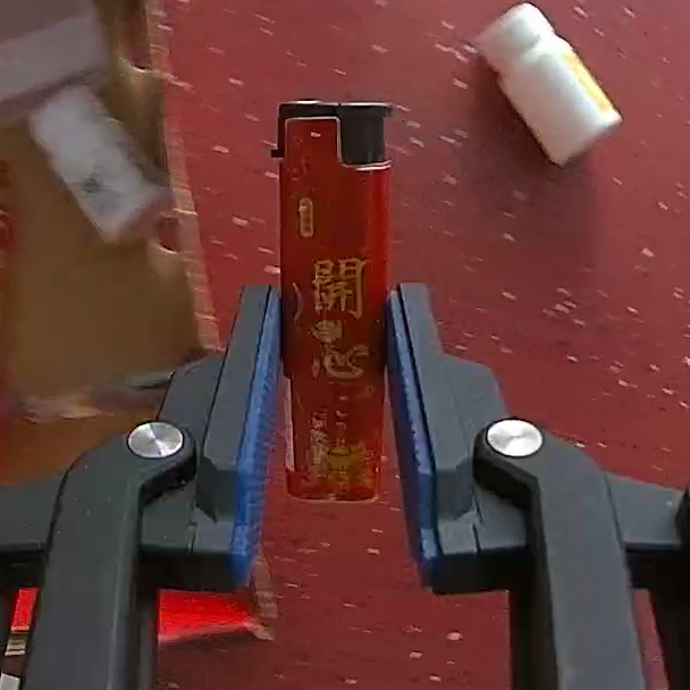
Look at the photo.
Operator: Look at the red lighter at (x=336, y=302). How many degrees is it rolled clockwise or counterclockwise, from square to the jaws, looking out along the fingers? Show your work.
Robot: Ends: upper (x=331, y=101); lower (x=341, y=502)
Axis, lower to upper (right, down, forward): [-0.02, -0.95, -0.30]
Fingers: [-0.03, -0.54, 0.84]
Result: Counterclockwise by 2 degrees.
